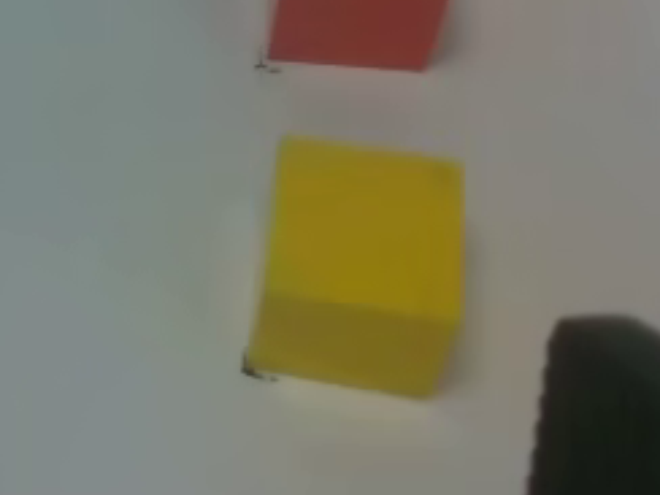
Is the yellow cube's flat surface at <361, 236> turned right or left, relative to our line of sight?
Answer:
Right
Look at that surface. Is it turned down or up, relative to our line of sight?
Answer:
Up
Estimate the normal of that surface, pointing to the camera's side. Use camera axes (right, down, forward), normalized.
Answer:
[0.14, -0.51, -0.85]
